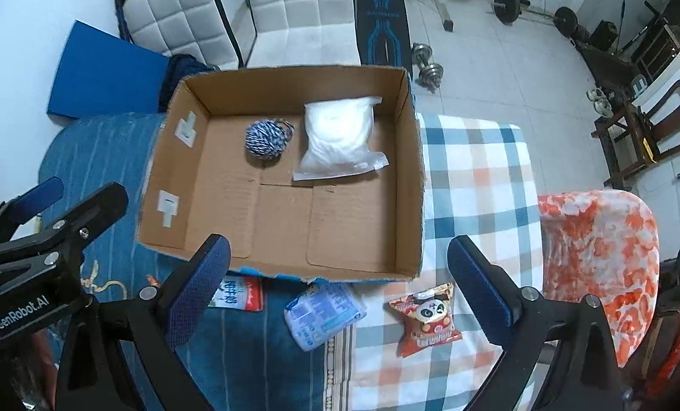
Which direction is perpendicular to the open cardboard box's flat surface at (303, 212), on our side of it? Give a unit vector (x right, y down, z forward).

[-0.04, -0.19, -0.98]

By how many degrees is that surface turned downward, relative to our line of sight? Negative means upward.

-10

